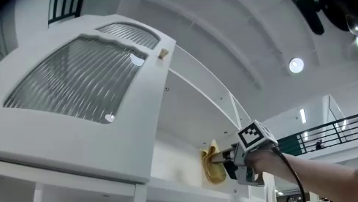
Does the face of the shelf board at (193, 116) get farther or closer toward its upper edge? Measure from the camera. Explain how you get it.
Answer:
Normal (right, down, forward): (-0.03, 0.58, -0.81)
Result: closer
